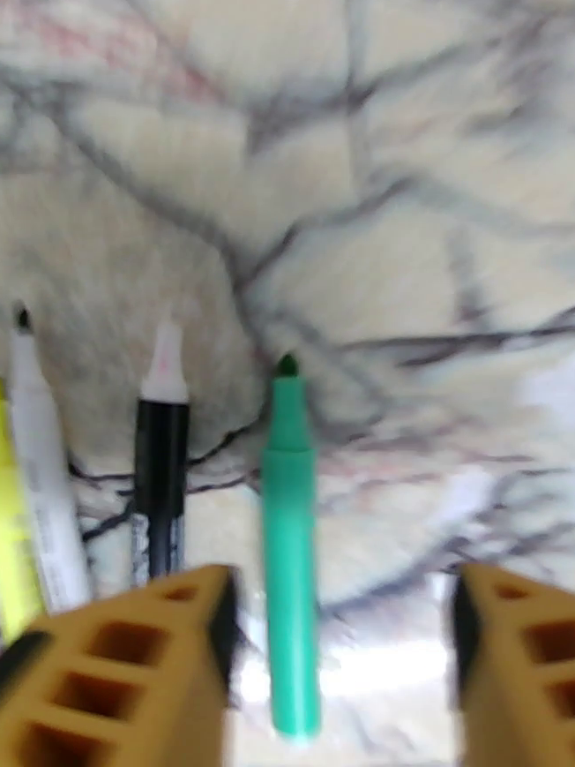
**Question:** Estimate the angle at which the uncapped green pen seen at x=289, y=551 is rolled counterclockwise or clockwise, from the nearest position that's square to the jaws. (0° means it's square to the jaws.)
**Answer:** 0°

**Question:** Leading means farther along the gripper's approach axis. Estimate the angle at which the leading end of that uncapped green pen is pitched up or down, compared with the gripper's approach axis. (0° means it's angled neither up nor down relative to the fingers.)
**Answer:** 54° up

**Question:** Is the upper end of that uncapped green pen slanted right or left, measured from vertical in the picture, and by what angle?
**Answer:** 1° left

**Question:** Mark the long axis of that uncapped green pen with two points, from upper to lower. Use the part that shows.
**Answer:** x=288, y=354 and x=296, y=740

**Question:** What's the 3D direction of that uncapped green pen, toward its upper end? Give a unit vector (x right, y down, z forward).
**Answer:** x=0.01, y=-1.00, z=0.01

